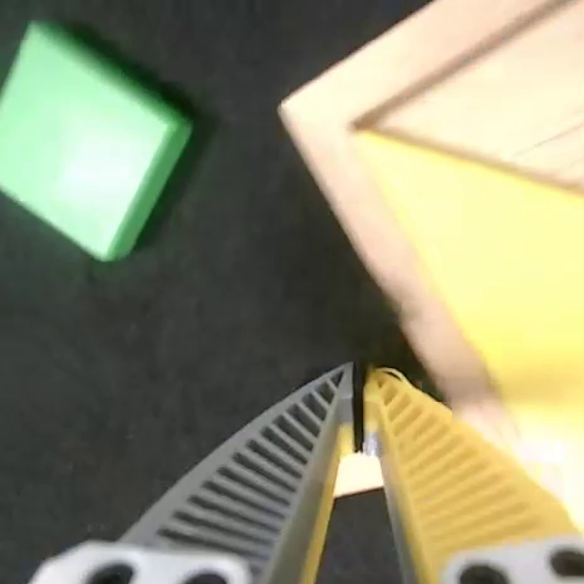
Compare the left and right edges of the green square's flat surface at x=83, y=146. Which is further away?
the left edge
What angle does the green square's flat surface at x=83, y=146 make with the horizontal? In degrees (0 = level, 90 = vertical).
2 degrees
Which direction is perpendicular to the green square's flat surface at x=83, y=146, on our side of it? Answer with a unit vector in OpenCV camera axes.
x=-0.33, y=0.25, z=-0.91
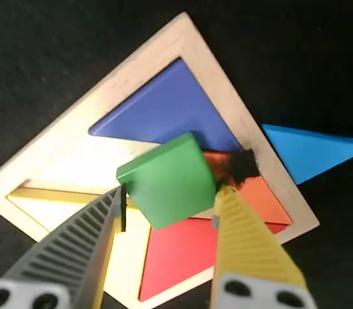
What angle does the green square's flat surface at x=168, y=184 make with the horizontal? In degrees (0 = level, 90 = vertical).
4 degrees
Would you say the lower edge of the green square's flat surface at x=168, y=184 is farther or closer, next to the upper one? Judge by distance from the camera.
farther
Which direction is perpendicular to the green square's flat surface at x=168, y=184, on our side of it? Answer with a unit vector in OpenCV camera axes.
x=0.15, y=0.46, z=-0.88
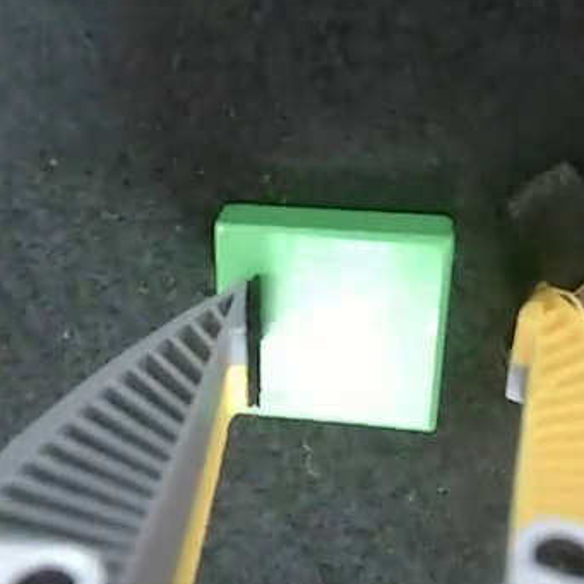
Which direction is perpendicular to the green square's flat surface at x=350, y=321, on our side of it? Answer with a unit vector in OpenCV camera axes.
x=-0.05, y=0.50, z=-0.87
